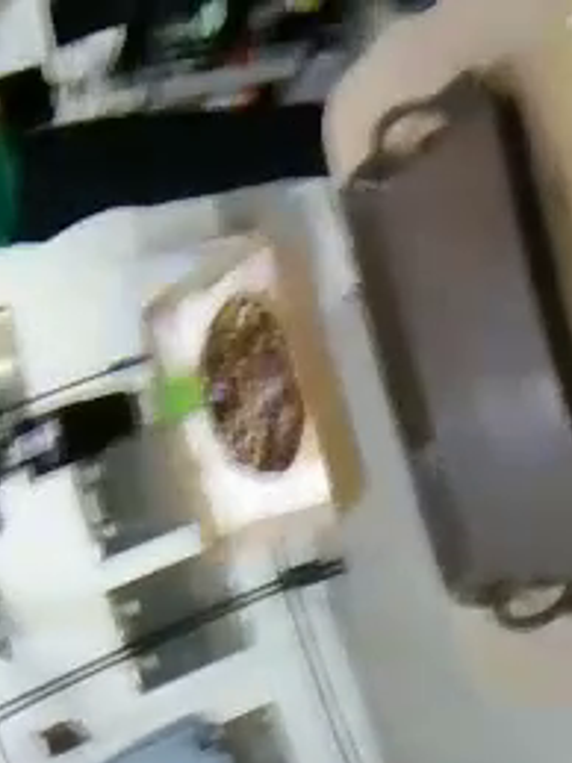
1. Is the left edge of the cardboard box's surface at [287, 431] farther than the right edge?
yep
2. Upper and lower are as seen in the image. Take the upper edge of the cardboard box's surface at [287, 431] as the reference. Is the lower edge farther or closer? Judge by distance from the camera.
farther
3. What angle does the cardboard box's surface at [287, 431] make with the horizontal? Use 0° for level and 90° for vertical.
26 deg
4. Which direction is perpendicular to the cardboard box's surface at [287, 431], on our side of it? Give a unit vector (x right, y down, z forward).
x=-0.72, y=0.16, z=-0.68
